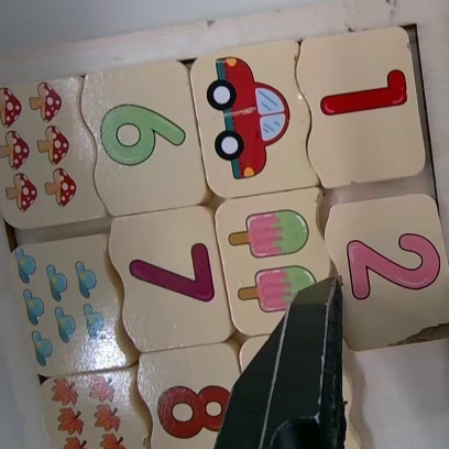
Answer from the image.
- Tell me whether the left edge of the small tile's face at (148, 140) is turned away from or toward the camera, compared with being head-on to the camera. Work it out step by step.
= Normal (right, down, forward): [-0.34, 0.05, -0.94]
Result: away
